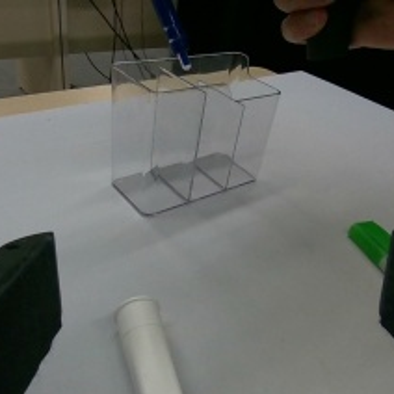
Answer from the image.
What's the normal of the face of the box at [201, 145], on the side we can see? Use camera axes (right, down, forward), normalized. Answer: x=0.59, y=0.55, z=-0.59
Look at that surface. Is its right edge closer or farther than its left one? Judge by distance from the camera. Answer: Farther
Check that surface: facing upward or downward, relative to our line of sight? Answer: Downward
